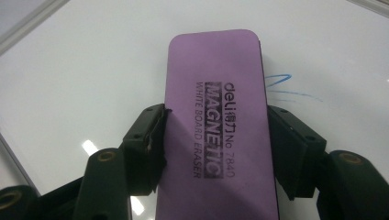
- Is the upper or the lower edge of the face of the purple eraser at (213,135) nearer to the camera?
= lower
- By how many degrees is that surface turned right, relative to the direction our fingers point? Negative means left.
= -10
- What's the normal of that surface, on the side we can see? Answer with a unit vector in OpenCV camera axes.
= (-0.14, -0.31, -0.94)
